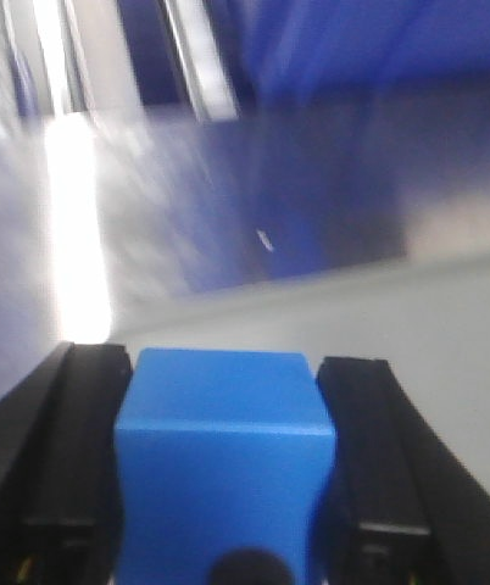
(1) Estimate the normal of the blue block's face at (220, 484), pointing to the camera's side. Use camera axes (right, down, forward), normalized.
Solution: [-0.02, 0.27, -0.96]
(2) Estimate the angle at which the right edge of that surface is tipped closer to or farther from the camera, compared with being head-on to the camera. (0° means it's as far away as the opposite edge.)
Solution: 4 deg closer
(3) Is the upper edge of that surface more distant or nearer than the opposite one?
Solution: nearer
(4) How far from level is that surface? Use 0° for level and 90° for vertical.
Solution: 47 deg
